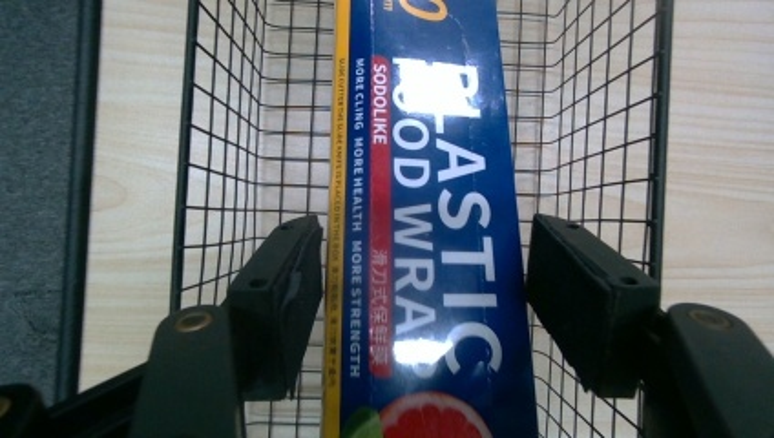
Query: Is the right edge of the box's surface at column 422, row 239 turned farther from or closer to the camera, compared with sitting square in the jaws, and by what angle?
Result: 6 deg farther from the camera.
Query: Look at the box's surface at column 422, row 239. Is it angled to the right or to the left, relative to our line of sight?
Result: To the right.
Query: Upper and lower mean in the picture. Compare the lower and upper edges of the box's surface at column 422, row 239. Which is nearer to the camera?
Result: The lower edge.
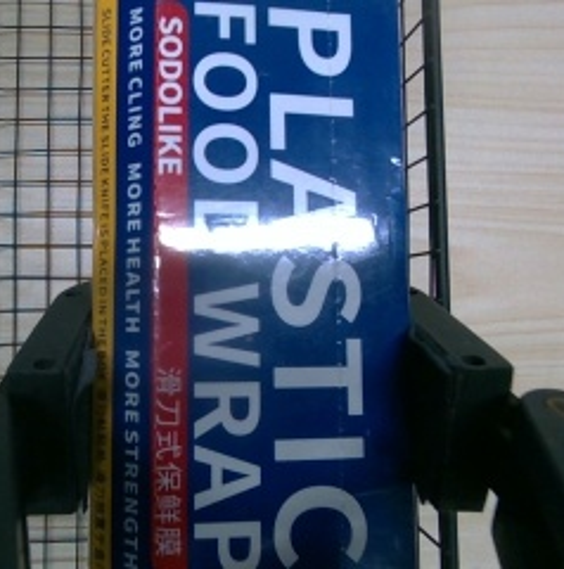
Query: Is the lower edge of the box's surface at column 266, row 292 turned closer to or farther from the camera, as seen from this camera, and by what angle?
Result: 3 deg closer to the camera.
